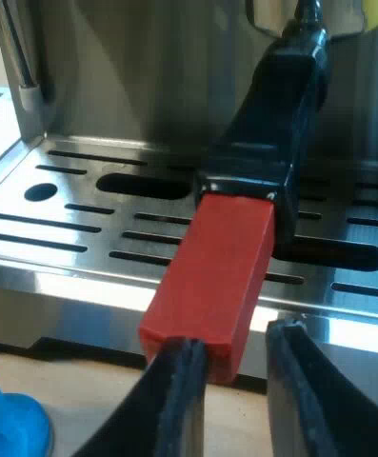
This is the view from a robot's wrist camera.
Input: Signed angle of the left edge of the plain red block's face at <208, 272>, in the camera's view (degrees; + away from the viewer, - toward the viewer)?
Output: 9
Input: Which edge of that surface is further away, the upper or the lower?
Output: Upper.
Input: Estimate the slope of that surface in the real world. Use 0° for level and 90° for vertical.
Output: 2 degrees.
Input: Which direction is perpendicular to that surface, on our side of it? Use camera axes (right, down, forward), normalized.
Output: [-0.13, -0.75, -0.65]
